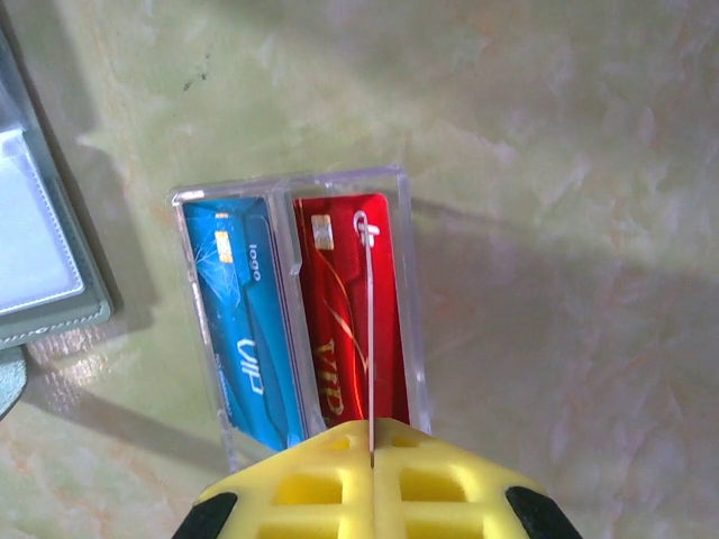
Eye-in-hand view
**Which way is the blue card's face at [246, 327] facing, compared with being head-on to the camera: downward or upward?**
Down

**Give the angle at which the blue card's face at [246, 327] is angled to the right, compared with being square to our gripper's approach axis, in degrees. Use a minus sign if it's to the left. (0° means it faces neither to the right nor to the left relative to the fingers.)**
-42

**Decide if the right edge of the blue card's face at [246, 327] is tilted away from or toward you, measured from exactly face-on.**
Toward

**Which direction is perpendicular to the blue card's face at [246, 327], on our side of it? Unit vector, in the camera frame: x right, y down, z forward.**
[-0.67, 0.24, -0.70]

